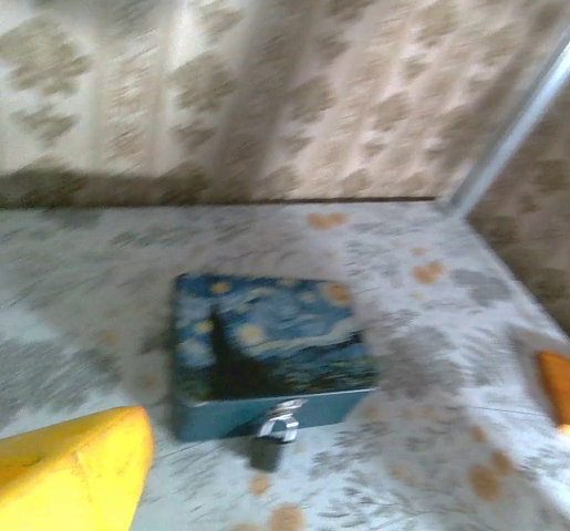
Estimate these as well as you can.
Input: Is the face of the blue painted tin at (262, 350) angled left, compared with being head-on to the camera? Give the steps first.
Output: Normal (right, down, forward): (0.31, -0.67, -0.67)
Result: no
